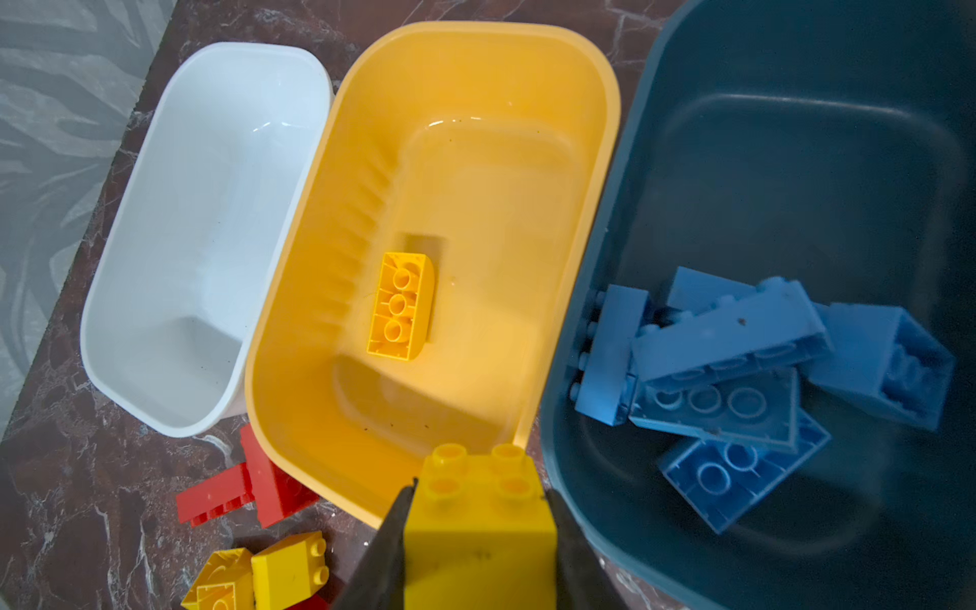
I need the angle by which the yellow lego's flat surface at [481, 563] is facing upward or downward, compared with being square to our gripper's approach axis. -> upward by 17 degrees
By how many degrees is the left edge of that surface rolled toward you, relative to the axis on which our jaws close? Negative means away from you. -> -1
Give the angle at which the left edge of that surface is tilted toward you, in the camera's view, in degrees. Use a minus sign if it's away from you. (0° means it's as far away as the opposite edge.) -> 1
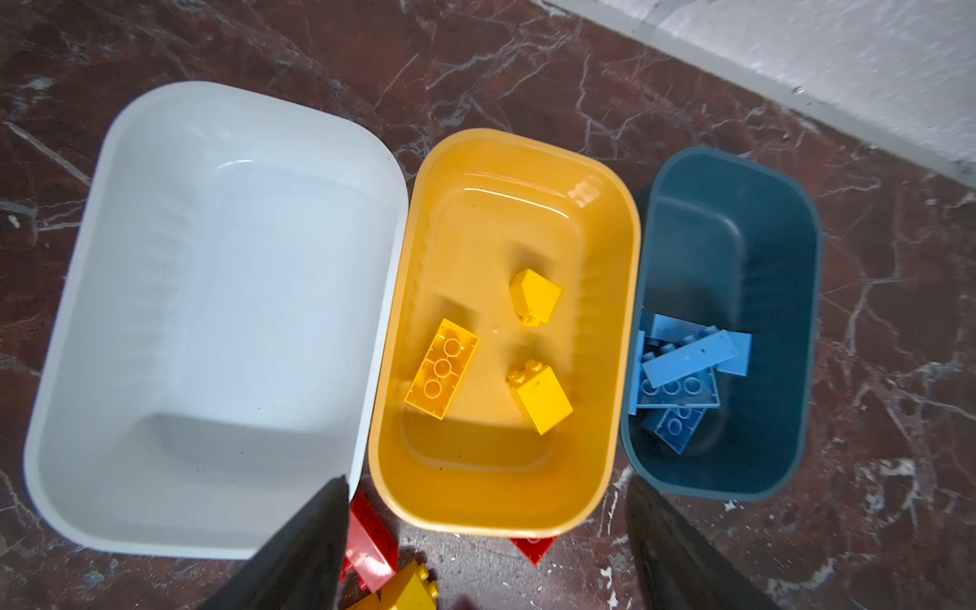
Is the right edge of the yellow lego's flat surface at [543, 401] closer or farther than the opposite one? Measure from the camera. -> farther
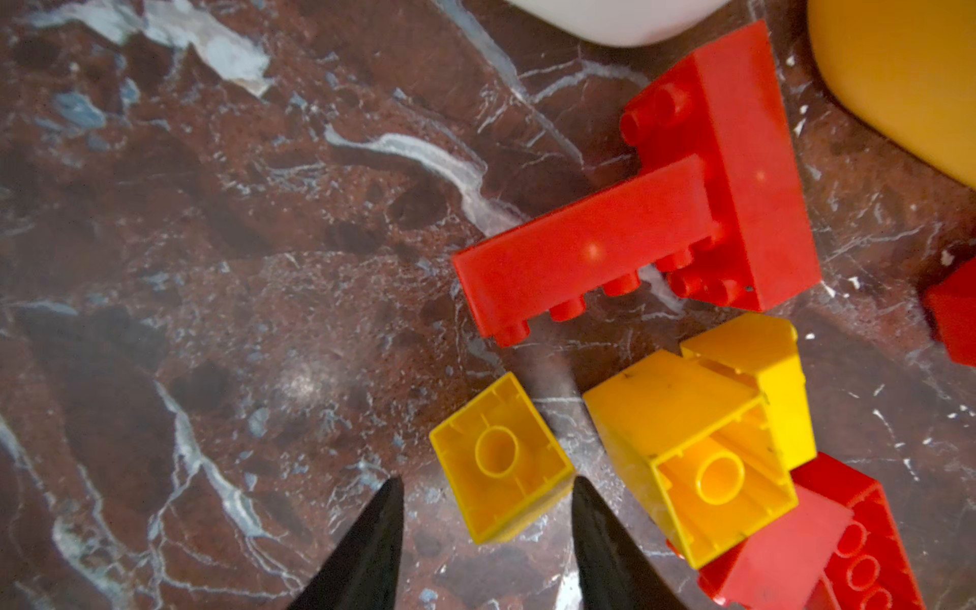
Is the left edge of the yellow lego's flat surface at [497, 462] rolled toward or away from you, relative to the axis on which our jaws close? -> away from me
